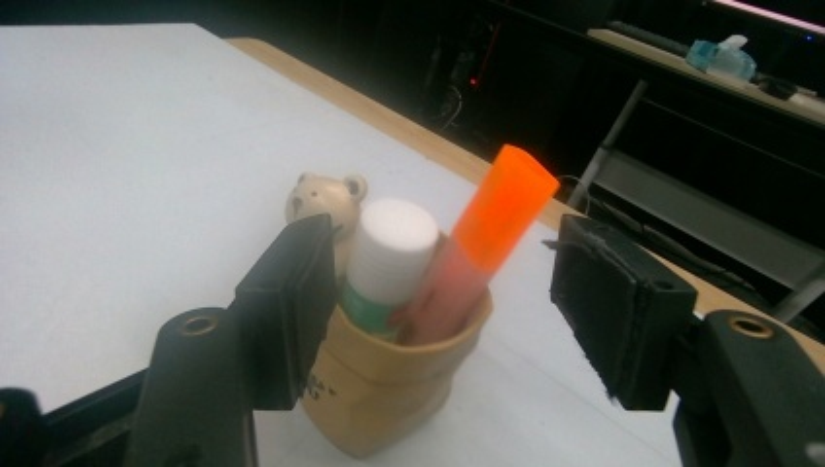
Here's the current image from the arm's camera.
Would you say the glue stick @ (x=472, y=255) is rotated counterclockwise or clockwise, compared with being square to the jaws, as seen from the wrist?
clockwise
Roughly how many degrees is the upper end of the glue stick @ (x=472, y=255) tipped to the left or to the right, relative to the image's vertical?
to the right by 32°
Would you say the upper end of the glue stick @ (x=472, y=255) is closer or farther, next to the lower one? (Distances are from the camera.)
closer
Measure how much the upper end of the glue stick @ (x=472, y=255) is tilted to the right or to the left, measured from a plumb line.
to the right by 8°
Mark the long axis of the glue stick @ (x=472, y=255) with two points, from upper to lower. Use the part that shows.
(x=534, y=157) and (x=412, y=351)
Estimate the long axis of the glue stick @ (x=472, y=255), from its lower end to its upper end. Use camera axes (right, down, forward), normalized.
[0.43, -0.80, -0.42]
